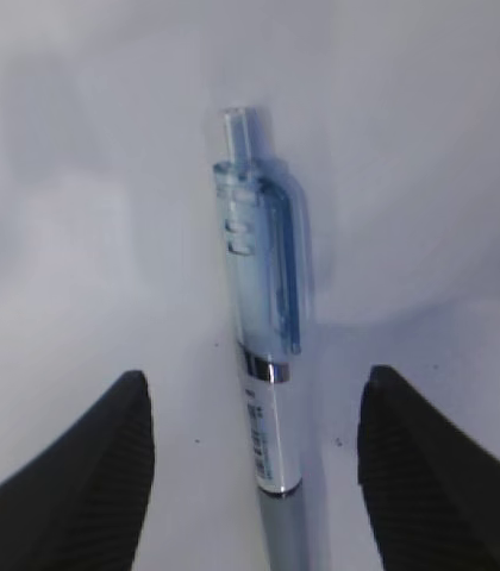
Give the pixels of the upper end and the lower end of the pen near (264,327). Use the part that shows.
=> (241,107) and (289,570)
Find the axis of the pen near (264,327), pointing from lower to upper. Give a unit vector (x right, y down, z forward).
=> [-0.10, -0.94, -0.34]
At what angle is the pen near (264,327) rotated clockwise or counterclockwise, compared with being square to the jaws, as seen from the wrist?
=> 6 degrees counterclockwise.
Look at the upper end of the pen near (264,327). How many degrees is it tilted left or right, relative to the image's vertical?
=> 6 degrees left.
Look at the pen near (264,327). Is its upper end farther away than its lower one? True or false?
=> False.
